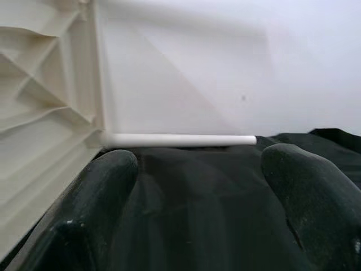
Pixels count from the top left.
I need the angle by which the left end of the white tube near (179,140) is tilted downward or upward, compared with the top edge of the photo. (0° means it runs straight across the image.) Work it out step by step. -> Ends: left (102,140); right (256,141)
Result: 0°
